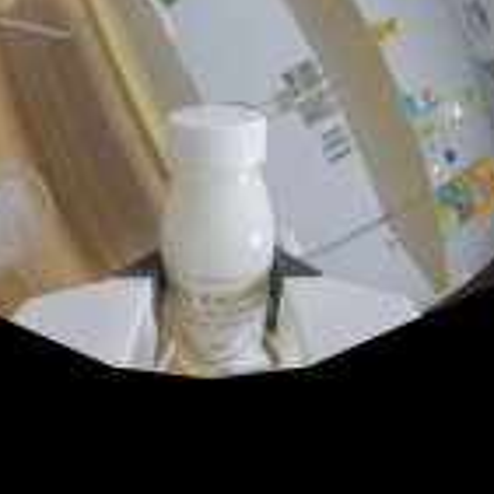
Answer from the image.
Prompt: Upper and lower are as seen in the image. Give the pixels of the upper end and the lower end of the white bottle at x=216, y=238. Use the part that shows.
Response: x=213, y=106 and x=219, y=366

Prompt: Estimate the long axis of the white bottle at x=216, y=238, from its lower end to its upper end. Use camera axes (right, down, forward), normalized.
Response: x=0.01, y=-0.84, z=-0.54

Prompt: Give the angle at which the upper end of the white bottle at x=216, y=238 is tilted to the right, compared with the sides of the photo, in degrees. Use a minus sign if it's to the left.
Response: -1

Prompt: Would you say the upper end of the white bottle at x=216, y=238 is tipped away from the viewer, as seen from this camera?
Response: no

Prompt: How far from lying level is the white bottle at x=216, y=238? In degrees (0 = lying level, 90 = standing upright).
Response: 27°

